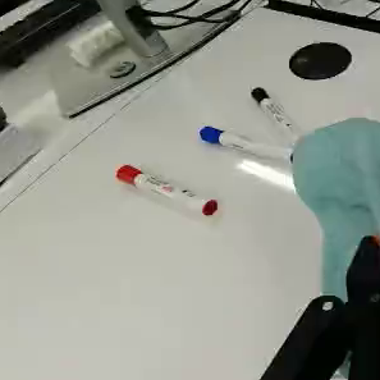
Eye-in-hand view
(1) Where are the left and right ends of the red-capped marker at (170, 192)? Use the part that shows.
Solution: (118, 170) and (215, 211)
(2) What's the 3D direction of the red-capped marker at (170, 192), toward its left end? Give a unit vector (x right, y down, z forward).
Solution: x=-0.62, y=-0.31, z=0.72
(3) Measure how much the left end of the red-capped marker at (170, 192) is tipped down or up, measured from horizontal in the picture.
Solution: Up by 23 degrees
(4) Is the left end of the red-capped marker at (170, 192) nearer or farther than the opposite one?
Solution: Farther
